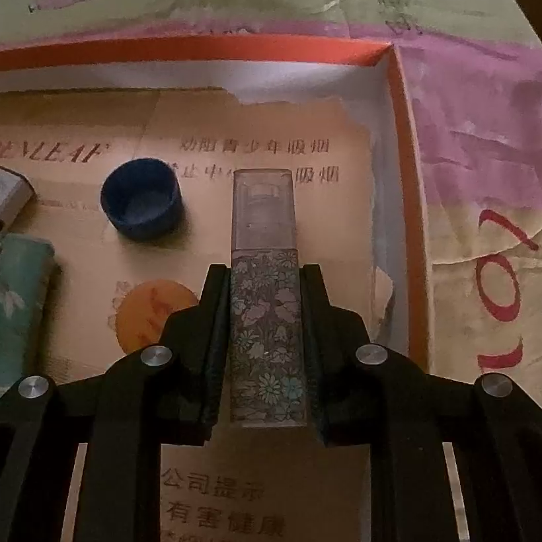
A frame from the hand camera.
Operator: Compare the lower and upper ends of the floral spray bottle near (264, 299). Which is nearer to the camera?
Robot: the lower end
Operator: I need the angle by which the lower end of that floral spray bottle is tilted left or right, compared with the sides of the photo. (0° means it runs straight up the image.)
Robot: 3° right
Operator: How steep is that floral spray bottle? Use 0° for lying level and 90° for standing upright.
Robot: 1°
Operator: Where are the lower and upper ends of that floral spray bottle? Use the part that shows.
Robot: (271, 428) and (257, 169)
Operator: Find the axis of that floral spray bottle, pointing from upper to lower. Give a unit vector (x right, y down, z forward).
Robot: [0.06, 0.91, -0.41]
